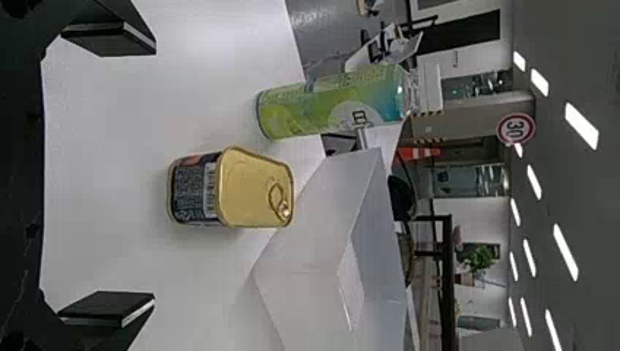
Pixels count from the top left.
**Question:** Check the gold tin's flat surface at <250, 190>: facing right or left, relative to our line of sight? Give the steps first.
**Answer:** Normal (right, down, forward): x=0.91, y=-0.07, z=-0.42
Result: right

